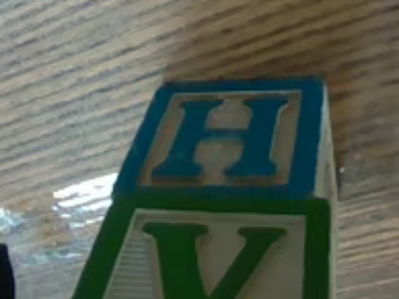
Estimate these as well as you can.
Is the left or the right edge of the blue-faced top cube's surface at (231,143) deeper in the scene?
the left edge
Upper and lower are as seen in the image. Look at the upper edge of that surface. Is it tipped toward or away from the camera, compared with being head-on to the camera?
away
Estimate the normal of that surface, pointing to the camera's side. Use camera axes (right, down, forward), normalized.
(-0.16, -0.77, -0.61)
